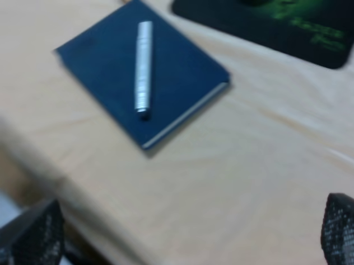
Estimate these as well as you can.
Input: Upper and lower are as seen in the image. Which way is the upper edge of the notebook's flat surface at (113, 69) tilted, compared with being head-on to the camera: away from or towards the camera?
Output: Away.
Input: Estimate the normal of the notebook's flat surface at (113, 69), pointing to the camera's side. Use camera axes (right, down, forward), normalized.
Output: (-0.06, -0.47, -0.88)
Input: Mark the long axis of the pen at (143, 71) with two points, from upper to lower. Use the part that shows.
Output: (145, 21) and (142, 119)
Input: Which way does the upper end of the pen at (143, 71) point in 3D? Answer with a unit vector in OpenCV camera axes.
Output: (-0.02, -0.86, 0.51)
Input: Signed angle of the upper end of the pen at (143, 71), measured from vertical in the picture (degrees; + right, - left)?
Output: 2
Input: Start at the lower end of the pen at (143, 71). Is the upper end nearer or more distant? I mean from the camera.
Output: More distant.
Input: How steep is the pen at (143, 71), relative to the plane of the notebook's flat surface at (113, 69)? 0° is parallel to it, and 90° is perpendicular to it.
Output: 2°.
